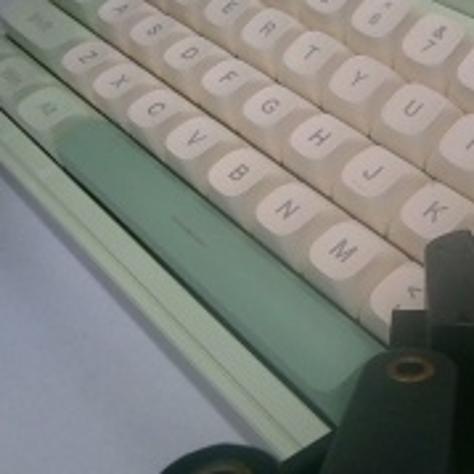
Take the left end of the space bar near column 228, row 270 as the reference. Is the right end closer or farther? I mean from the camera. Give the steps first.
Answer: Ends: right column 363, row 390; left column 72, row 129
Axis, left to right (right, down, forward): [0.56, 0.49, -0.67]
Result: closer
